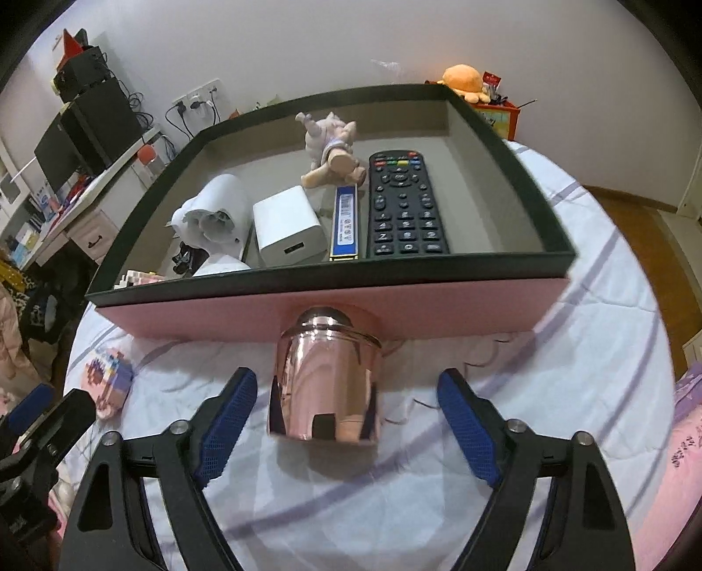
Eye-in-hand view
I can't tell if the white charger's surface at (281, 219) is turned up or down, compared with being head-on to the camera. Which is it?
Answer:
up
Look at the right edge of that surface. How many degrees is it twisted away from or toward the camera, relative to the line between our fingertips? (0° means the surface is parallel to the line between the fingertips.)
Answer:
10° toward
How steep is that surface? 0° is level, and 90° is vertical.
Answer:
1°
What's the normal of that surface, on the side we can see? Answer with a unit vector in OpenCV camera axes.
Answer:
[-0.15, -0.54, -0.83]
